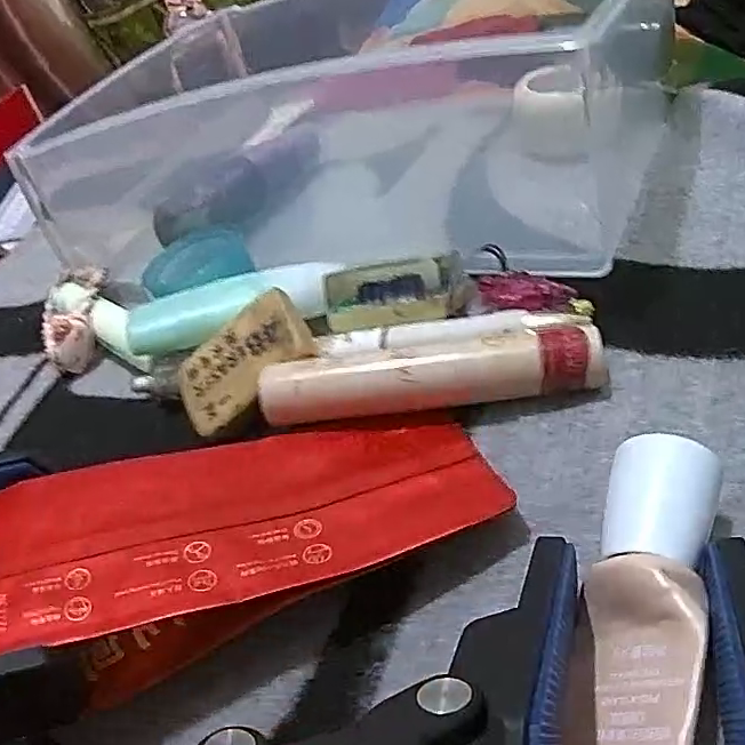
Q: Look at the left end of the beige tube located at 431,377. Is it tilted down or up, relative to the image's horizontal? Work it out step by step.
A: Ends: left 259,403; right 604,353
Result: down
